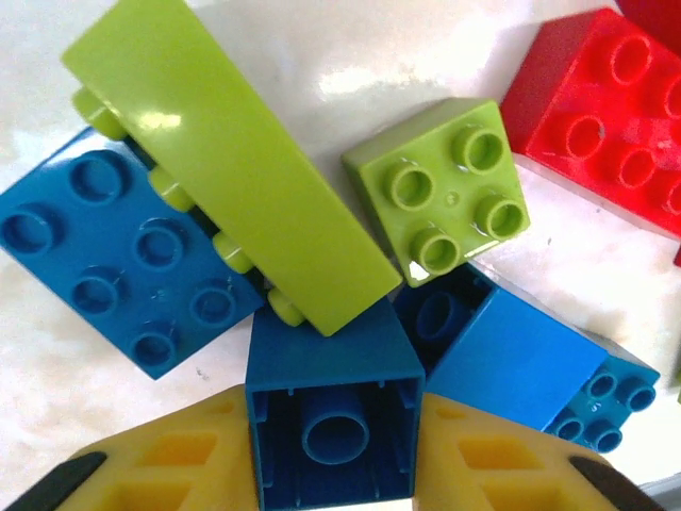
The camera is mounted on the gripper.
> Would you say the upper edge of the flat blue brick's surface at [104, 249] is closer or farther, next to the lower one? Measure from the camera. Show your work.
Normal (right, down, forward): [0.15, 0.35, -0.92]
Result: Closer.
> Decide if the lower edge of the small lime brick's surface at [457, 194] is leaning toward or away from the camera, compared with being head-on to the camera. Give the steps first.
Normal (right, down, forward): [0.18, 0.29, -0.94]
Result: Away from the camera.
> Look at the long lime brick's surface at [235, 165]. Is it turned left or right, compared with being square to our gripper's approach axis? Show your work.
Normal (right, down, forward): [0.16, 0.38, -0.91]
Fingers: [-0.01, -0.43, 0.90]
Result: Right.
